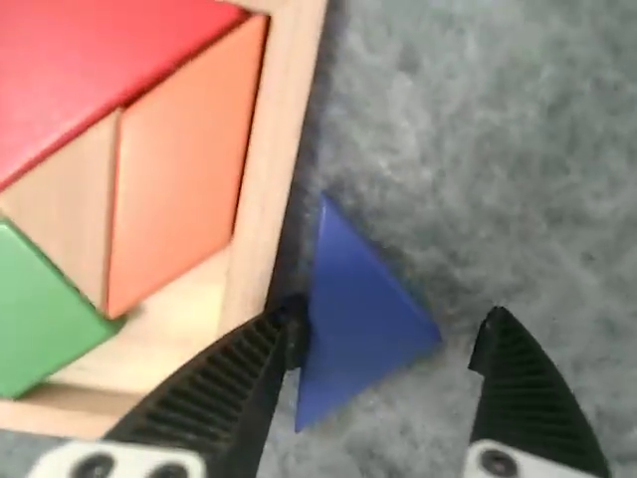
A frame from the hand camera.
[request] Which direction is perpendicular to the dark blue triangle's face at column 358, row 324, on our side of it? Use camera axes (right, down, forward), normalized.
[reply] [-0.08, 0.29, -0.95]
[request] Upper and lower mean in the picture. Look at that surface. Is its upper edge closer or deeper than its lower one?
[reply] Closer
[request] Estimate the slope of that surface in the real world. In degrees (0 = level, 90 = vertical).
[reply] 6°
